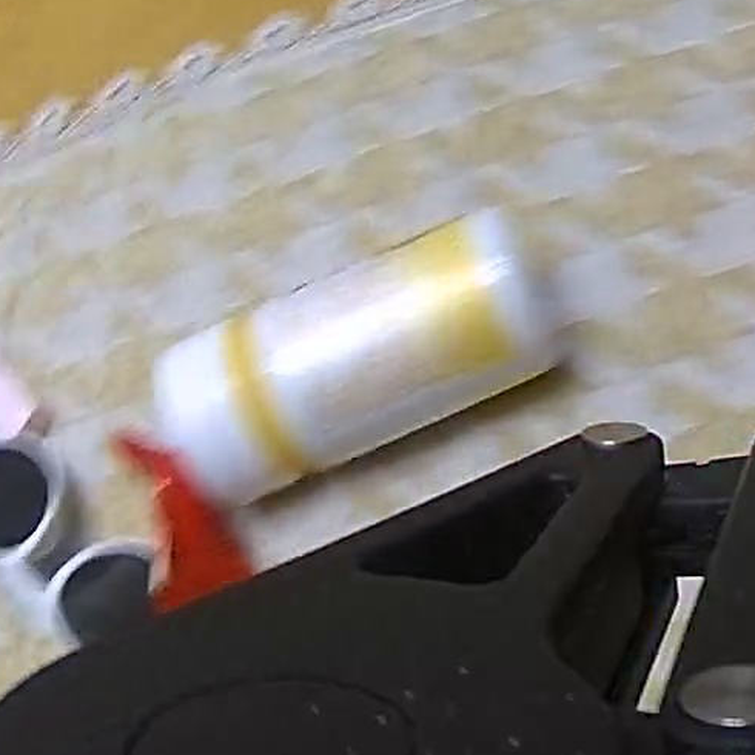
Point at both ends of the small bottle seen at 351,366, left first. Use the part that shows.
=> 169,452 and 538,279
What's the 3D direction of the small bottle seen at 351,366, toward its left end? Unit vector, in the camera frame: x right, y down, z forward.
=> x=-0.89, y=0.41, z=0.20
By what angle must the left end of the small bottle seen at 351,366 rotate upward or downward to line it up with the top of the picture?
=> Turn it up by 25 degrees
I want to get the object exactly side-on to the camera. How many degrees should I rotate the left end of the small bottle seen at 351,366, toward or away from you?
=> Turn it toward me by 13 degrees
